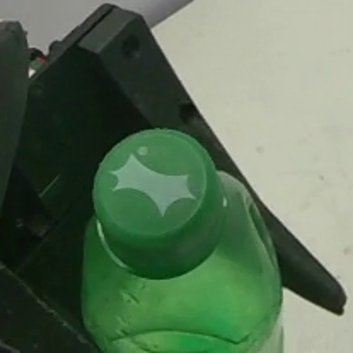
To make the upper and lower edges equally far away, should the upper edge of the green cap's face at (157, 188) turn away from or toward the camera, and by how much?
Turn it 8 degrees toward the camera.
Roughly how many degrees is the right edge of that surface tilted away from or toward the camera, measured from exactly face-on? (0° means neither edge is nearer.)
7 degrees toward the camera.
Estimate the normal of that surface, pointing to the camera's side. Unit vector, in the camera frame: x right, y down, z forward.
x=-0.10, y=-0.15, z=-0.98
